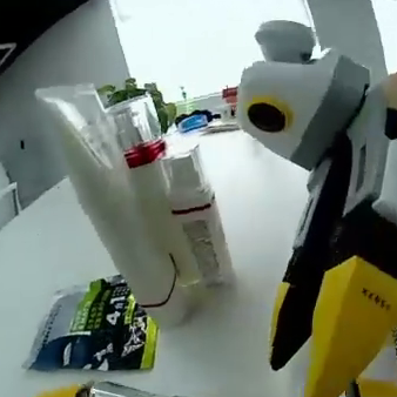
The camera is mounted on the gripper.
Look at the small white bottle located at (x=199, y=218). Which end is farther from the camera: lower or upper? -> lower
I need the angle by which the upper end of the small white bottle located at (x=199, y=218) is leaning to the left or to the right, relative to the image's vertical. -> 17° left
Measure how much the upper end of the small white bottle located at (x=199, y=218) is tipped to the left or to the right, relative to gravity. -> 0°
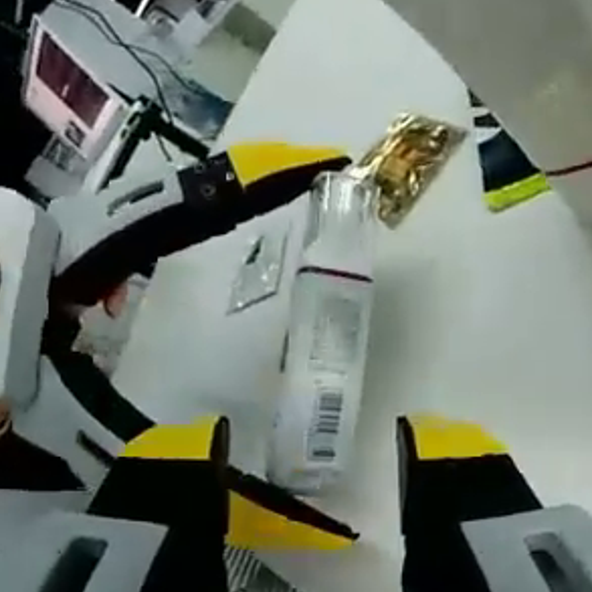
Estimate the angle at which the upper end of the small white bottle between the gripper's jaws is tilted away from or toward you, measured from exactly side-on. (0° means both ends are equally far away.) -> 7° away
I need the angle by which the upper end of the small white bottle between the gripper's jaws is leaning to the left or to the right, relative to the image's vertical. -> 8° right
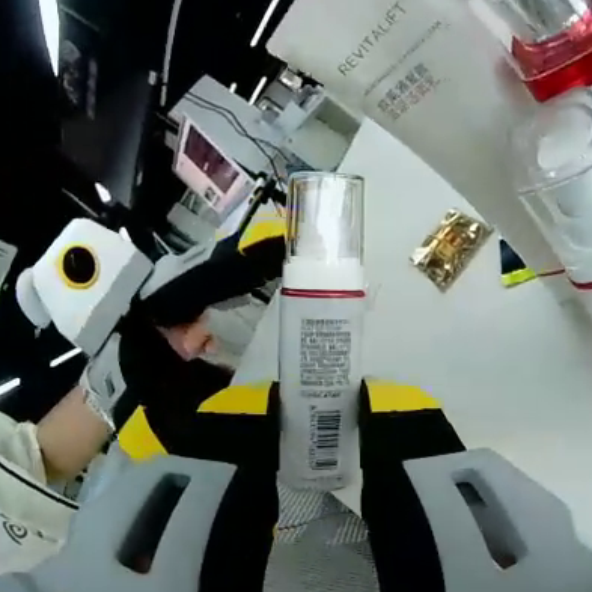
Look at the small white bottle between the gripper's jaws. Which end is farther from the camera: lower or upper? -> lower
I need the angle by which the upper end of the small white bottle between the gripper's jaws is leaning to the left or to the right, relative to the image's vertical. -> 1° left
